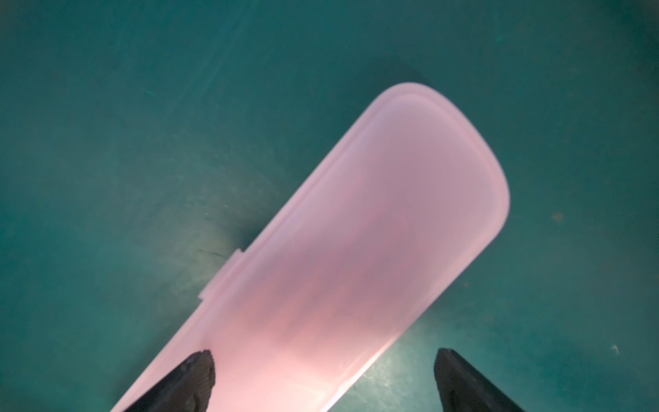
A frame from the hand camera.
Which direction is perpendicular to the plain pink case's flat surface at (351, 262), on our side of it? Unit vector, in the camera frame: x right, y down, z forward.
(0.10, 0.11, -0.99)
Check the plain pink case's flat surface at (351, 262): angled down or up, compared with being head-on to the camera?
down
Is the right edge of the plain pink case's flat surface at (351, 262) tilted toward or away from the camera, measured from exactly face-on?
away from the camera
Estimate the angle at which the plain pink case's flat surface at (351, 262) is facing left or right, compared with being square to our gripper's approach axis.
right by 5°
